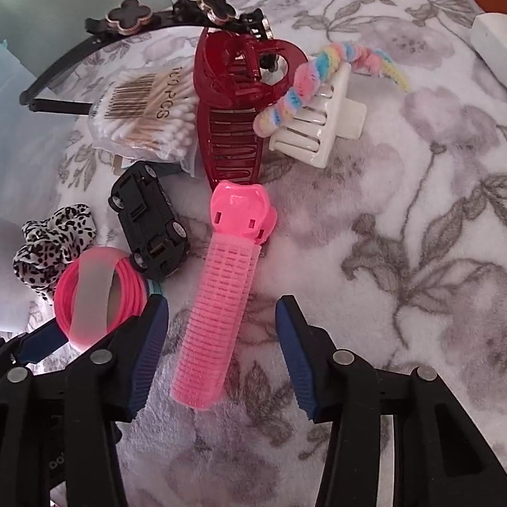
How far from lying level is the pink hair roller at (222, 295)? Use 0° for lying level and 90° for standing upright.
5°.
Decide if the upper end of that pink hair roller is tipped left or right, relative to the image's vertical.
Right.
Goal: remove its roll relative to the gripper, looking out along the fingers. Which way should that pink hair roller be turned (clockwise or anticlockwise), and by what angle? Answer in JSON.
{"turn": "anticlockwise", "degrees": 16}
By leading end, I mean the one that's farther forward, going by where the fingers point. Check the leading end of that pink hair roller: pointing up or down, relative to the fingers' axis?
Up.
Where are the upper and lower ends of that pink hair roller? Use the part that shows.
(250, 182) and (191, 407)
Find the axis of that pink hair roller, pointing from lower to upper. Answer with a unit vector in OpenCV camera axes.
[0.24, -0.97, 0.09]
